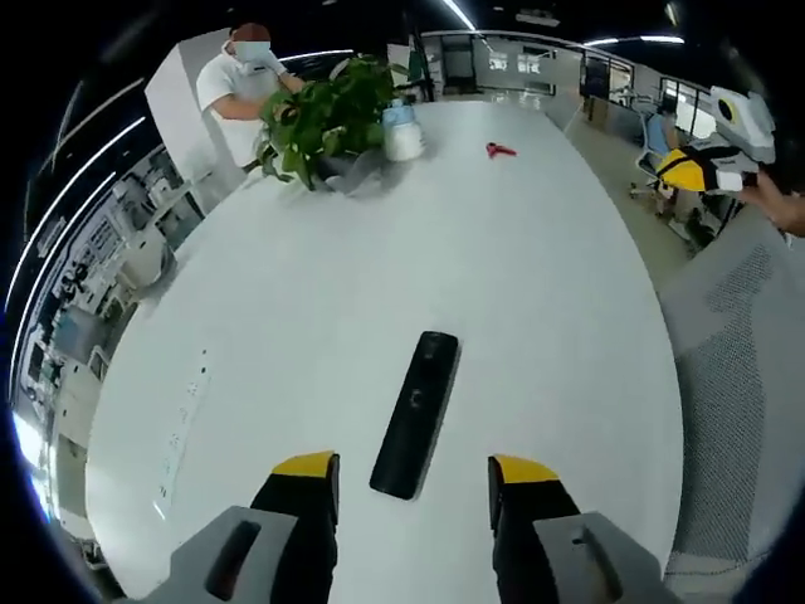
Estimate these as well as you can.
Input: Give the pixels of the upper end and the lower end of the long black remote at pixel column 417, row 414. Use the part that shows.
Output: column 444, row 333 and column 388, row 494
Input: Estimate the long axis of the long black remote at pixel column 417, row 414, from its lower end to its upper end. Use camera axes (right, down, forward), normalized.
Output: [0.34, -0.77, 0.53]
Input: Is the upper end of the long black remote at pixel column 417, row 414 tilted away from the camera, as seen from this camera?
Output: yes
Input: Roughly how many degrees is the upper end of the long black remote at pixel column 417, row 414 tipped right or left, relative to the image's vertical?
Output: 19° right
